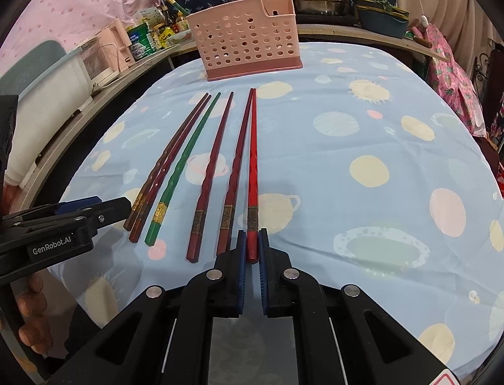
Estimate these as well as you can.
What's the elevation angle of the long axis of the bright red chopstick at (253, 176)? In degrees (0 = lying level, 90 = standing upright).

0°

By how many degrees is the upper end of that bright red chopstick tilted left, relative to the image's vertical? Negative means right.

-1

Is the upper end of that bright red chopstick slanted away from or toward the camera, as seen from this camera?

Away

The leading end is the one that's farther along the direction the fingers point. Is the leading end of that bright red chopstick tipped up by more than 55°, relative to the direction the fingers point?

No

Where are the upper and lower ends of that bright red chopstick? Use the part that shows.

(254, 88) and (252, 263)

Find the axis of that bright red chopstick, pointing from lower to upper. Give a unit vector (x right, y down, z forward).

x=0.01, y=-0.81, z=0.59

